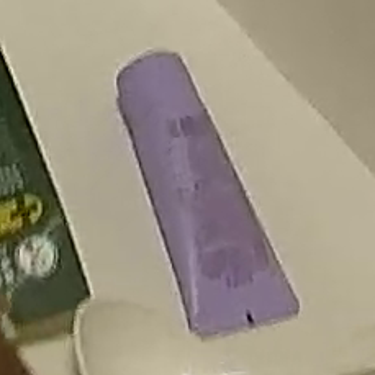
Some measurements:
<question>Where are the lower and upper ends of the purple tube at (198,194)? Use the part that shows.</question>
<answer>(250,334) and (142,54)</answer>
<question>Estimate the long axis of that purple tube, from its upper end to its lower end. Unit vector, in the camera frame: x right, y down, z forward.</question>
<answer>[0.34, 0.87, -0.35]</answer>
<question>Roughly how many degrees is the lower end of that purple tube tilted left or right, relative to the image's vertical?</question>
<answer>Right by 21°</answer>
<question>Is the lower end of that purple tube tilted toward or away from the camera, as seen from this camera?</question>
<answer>Toward</answer>
